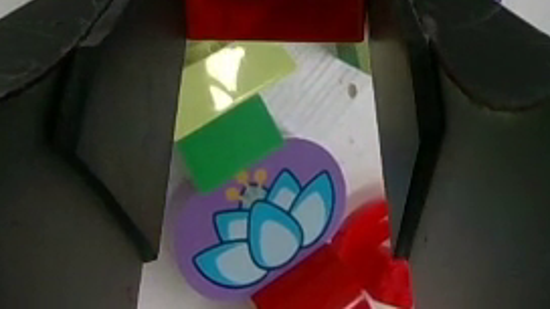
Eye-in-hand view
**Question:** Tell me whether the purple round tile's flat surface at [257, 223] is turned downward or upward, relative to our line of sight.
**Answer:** Downward

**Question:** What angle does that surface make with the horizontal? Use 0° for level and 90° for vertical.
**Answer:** 16°

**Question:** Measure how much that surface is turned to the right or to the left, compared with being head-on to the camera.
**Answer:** To the right by 12°

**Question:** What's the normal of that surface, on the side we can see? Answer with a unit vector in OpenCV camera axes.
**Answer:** [0.22, 0.09, -0.97]

